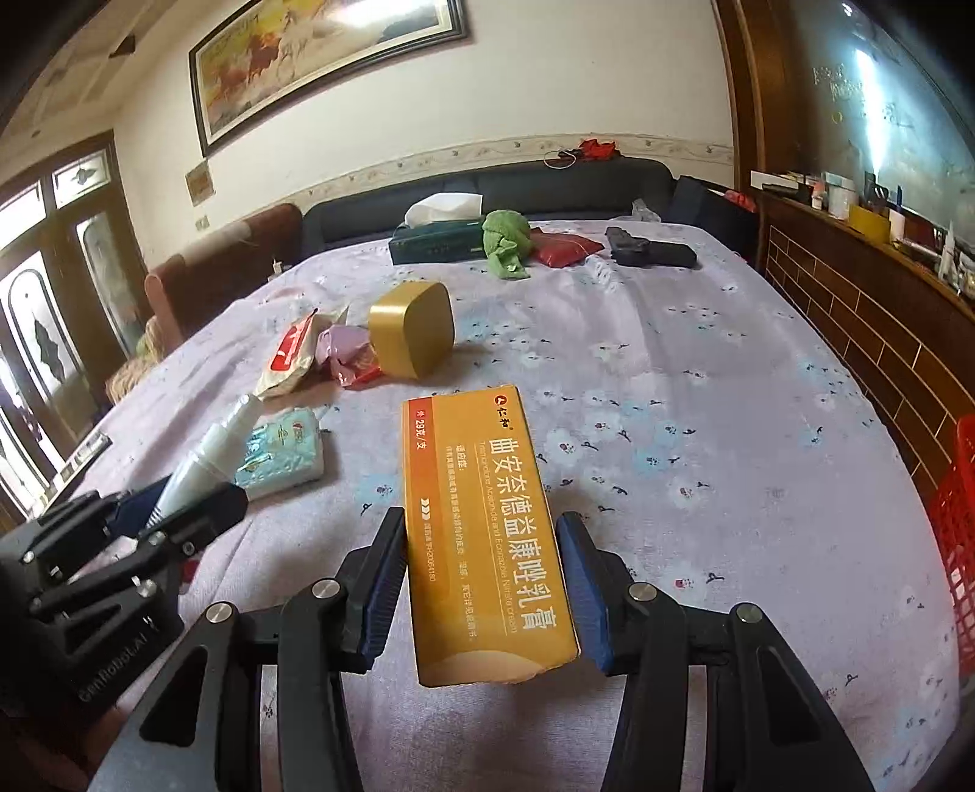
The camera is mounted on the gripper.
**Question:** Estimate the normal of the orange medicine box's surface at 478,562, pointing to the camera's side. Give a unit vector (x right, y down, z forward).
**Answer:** x=-0.03, y=-0.71, z=-0.71

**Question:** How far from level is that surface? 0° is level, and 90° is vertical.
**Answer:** 10 degrees

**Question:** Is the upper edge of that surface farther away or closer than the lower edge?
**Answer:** farther away

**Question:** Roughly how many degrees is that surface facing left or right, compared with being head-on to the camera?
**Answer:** 3 degrees left

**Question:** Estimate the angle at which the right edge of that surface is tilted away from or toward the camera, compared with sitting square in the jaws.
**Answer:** 3 degrees toward the camera

